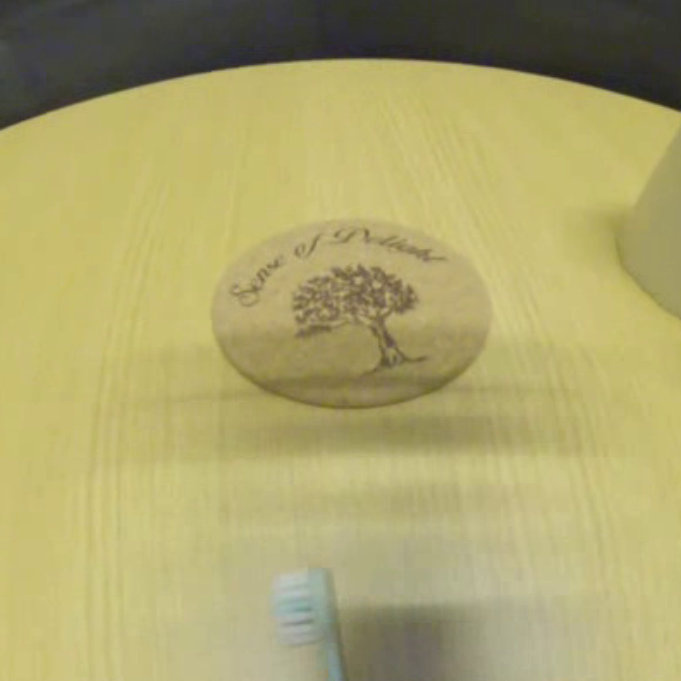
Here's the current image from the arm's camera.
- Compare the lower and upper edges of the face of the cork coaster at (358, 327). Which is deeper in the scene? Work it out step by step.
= Normal (right, down, forward): (0.04, -0.59, -0.81)
Result: upper
